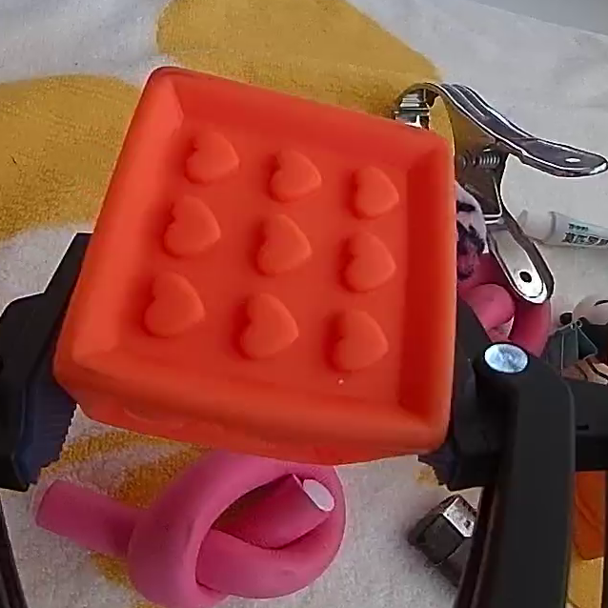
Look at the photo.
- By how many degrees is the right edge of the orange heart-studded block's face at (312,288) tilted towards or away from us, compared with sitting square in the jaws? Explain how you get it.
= Normal (right, down, forward): [0.22, -0.27, -0.94]
Line between the fingertips: [0.99, -0.02, 0.12]
Result: 6° away from us.
